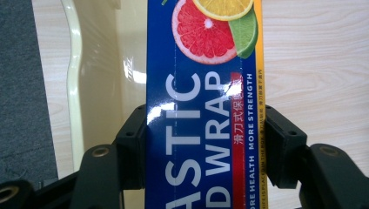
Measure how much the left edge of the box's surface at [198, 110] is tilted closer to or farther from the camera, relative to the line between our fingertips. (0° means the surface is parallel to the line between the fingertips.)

Closer by 2°.

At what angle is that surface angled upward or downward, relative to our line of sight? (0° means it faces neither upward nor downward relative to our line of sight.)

Up by 3°.

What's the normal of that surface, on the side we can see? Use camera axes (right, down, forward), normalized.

x=0.04, y=-0.08, z=-1.00

